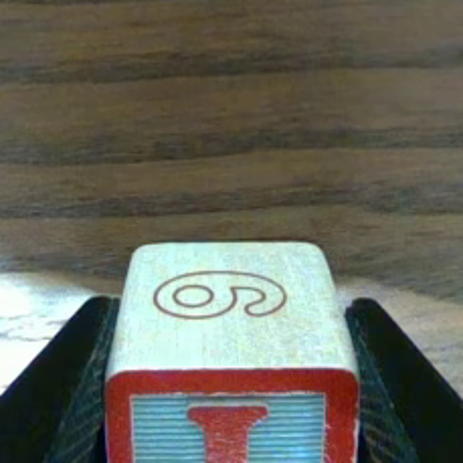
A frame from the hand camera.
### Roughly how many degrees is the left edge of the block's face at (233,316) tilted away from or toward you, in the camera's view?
3° away

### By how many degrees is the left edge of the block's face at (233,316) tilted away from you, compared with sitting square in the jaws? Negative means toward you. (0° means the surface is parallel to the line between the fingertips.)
3

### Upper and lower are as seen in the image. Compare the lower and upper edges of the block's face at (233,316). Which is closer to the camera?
lower

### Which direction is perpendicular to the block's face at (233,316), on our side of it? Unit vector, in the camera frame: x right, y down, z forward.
(-0.03, -0.88, -0.48)

